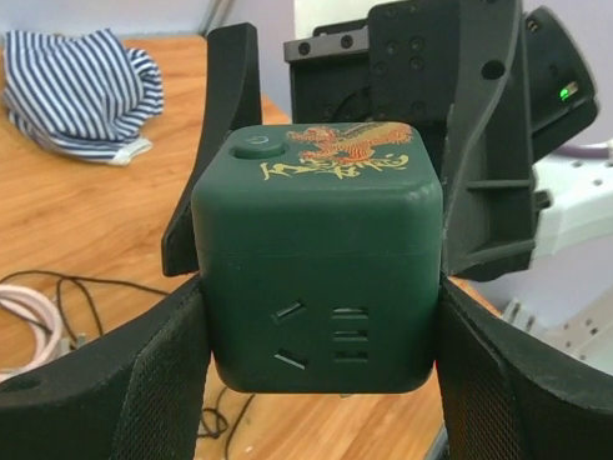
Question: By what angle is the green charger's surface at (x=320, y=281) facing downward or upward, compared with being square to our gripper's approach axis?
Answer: up by 30°

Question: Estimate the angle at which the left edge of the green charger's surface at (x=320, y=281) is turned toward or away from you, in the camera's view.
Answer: away by 3°

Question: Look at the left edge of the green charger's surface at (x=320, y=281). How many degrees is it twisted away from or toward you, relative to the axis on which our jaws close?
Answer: away by 1°

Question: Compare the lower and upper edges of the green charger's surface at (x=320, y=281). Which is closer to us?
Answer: upper

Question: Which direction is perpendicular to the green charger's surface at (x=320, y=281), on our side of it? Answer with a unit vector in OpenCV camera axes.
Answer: [-0.06, 0.37, -0.93]

